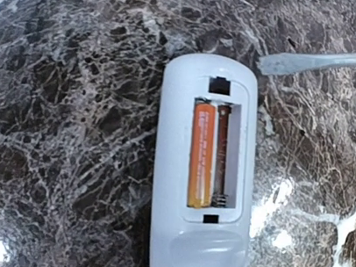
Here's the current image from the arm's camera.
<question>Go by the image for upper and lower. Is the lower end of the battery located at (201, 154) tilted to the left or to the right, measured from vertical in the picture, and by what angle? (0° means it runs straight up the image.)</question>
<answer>3 degrees to the left</answer>
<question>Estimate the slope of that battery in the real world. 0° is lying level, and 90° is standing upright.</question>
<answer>0 degrees</answer>
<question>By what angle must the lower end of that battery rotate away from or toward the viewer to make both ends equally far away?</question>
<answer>Turn it 4 degrees away from the viewer</answer>
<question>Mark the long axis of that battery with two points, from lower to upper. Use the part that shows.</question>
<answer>(199, 207) and (205, 100)</answer>
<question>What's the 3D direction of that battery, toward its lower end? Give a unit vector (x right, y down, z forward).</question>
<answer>x=-0.07, y=0.99, z=-0.13</answer>
